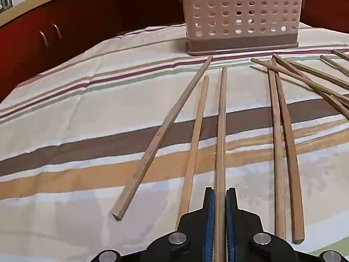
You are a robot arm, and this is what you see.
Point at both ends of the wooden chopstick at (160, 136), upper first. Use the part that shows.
(211, 56) and (114, 219)
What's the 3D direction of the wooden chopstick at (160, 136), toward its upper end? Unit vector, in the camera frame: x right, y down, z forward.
[0.37, -0.66, 0.65]
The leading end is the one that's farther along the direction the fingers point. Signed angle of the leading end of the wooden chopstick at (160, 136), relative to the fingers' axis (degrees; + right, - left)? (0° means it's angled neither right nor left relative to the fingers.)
16
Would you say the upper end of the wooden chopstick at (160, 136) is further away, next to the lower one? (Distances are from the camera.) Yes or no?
yes
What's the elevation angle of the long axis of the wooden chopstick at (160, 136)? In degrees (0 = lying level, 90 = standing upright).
0 deg
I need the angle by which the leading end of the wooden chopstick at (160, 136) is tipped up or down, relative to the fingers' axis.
30 deg up
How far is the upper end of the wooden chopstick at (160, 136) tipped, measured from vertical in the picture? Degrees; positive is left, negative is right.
-31
